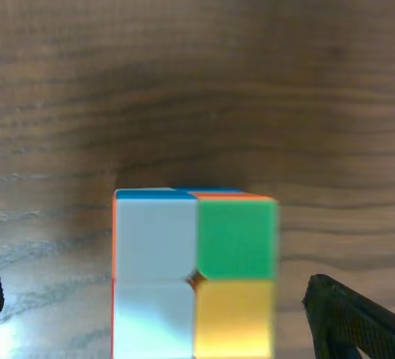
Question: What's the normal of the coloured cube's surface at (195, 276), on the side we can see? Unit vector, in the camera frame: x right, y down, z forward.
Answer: x=0.21, y=0.02, z=-0.98

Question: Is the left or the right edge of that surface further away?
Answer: right

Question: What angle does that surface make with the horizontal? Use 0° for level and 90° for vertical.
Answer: 1 degree

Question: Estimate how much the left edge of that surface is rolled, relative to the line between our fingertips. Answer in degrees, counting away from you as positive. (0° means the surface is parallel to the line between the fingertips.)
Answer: -4

